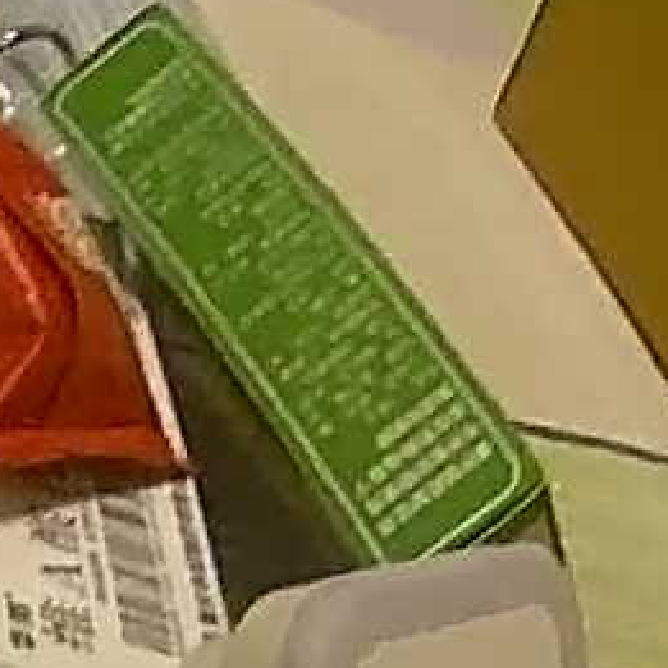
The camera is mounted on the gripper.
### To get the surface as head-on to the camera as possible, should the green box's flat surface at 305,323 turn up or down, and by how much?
Turn it 30 degrees down

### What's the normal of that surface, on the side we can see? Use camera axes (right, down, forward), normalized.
(-0.23, -0.48, -0.85)

